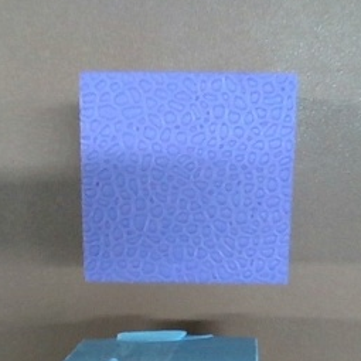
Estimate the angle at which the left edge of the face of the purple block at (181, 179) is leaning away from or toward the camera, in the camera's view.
Away by 2°
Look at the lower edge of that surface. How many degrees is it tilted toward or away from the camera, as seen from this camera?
Away by 7°
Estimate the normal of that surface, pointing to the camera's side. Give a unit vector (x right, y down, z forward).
(-0.04, 0.12, -0.99)
